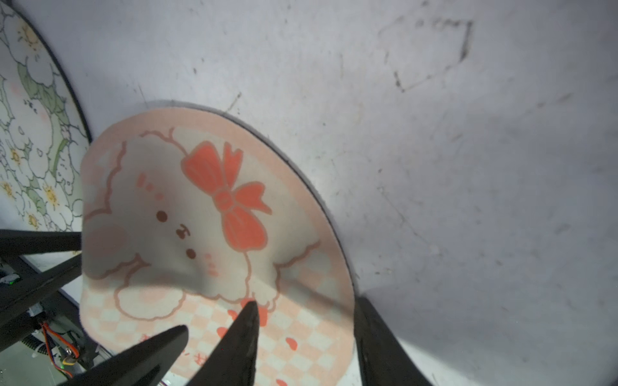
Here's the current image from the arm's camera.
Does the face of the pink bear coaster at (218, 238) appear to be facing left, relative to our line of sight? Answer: yes
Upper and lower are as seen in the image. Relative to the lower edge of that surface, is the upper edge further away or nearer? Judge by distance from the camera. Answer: nearer
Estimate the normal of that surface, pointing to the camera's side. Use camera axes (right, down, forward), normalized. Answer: x=-0.28, y=0.28, z=-0.92
